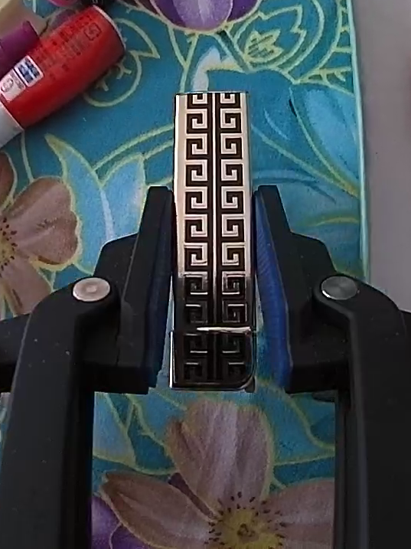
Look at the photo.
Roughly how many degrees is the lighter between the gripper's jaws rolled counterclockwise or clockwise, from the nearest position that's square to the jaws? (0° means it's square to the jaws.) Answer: clockwise by 1 deg
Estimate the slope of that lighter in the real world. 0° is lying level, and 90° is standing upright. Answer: 3 deg
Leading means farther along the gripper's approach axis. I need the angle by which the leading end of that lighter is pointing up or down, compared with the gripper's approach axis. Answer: up by 48 deg
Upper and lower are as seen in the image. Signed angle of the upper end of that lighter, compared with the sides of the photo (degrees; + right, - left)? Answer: 1
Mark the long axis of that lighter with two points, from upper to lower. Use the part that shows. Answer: (x=214, y=90) and (x=211, y=391)
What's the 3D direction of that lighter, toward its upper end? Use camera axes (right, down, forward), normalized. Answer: [0.01, -1.00, 0.05]
